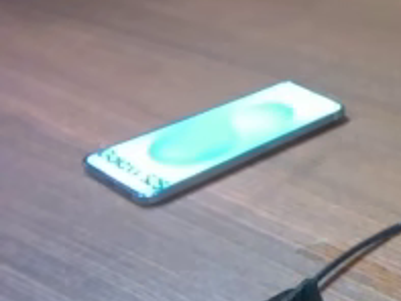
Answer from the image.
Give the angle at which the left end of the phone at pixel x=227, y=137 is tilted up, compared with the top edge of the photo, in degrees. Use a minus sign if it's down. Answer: -23
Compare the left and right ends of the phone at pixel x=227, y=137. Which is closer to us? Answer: left
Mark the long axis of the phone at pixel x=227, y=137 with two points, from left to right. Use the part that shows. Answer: x=98, y=192 and x=335, y=91
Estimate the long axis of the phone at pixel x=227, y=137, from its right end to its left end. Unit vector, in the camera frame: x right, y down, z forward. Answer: [-0.82, 0.40, -0.41]
